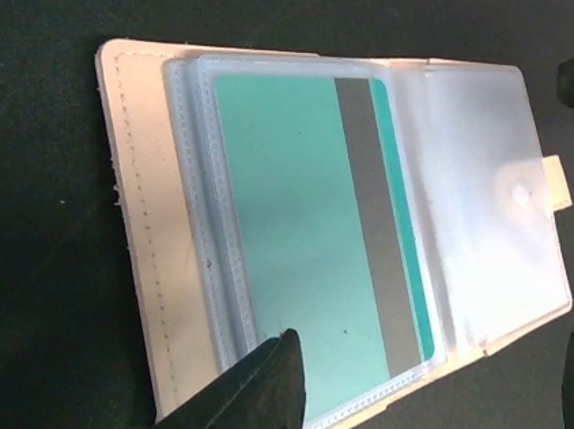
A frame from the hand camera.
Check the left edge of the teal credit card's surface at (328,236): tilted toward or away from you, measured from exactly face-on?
toward me
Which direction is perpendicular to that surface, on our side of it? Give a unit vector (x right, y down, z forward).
x=0.48, y=-0.10, z=-0.87
